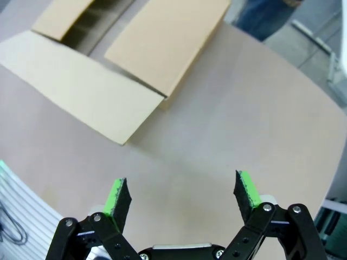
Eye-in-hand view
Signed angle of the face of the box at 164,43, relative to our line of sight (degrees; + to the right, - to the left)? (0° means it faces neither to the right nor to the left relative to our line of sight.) 4
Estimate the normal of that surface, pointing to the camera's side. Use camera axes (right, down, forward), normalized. x=0.11, y=-0.04, z=-0.99
